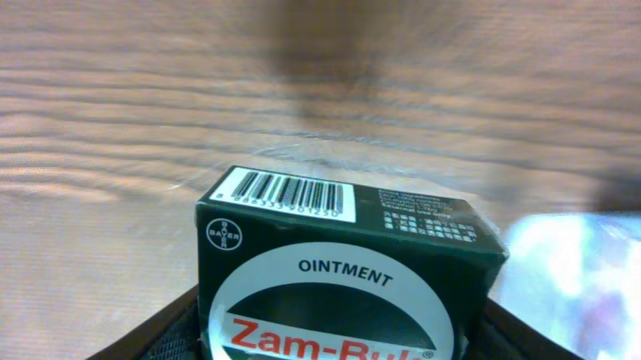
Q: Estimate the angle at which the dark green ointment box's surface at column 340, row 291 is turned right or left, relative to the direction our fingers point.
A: 4 degrees left
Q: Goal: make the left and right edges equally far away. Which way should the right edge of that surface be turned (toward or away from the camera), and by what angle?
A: turn it 1 degree away from the camera
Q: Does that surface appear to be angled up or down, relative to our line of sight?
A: down
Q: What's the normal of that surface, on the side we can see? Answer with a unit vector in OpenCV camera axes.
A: (-0.07, 0.31, -0.95)
